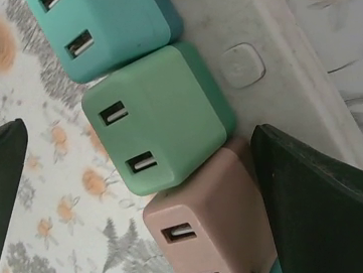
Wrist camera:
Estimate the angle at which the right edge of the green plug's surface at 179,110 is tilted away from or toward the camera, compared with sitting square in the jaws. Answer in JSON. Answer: {"direction": "away", "degrees": 37}
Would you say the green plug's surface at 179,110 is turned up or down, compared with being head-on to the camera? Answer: Up
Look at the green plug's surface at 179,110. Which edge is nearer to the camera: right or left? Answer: The left edge
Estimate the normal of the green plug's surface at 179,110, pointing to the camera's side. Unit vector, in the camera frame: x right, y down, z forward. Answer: x=0.67, y=-0.22, z=-0.71
